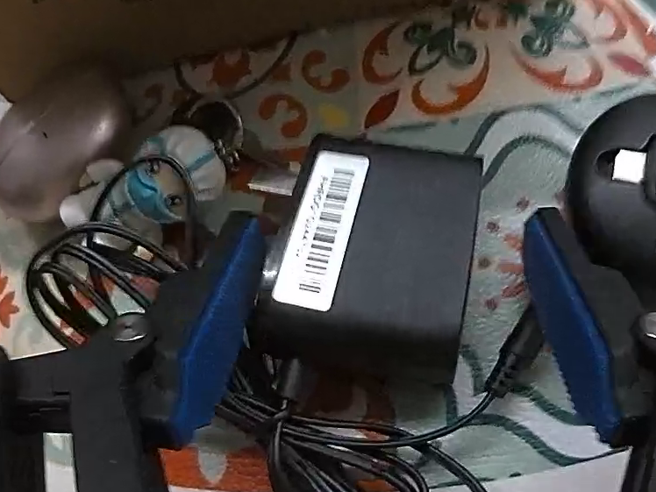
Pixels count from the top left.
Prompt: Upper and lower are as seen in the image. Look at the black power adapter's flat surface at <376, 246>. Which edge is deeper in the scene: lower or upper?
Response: Upper

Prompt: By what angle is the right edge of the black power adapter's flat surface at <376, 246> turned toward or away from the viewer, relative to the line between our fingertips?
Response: Toward by 2°

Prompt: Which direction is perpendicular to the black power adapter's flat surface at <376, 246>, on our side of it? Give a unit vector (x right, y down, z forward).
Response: (-0.13, -0.42, -0.90)

